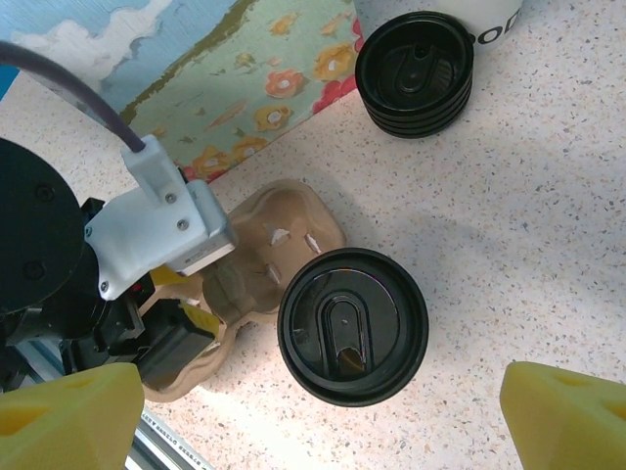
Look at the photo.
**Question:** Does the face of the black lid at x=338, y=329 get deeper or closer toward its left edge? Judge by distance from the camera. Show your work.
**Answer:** Normal (right, down, forward): [-0.27, -0.28, -0.92]
Result: deeper

